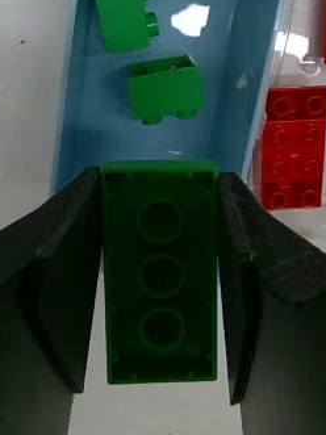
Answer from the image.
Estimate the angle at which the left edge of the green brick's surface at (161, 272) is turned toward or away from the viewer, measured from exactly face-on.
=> Toward the viewer by 1 degree.
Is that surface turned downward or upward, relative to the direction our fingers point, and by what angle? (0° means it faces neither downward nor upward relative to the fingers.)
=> Upward by 44 degrees.
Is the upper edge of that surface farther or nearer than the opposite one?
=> Nearer.
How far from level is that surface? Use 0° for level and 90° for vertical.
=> 10 degrees.
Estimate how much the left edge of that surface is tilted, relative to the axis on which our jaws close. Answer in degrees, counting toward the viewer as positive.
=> 3
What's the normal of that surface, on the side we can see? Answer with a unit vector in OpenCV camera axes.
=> x=0.01, y=0.29, z=-0.96
